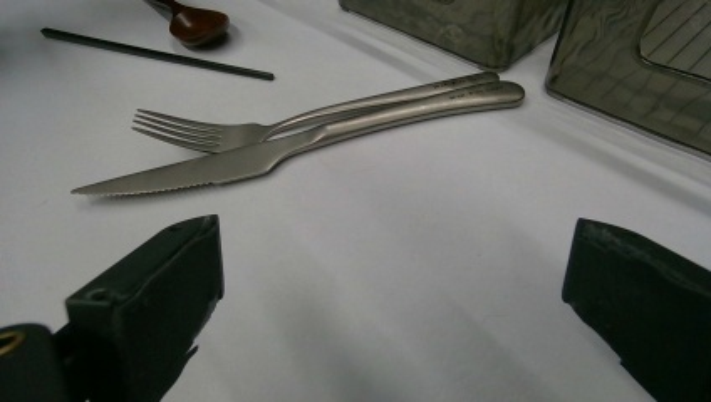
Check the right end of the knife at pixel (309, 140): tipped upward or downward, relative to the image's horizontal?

upward

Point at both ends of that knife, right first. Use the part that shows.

(522, 82) and (78, 205)

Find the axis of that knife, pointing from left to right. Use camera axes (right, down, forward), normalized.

[0.96, -0.28, 0.08]

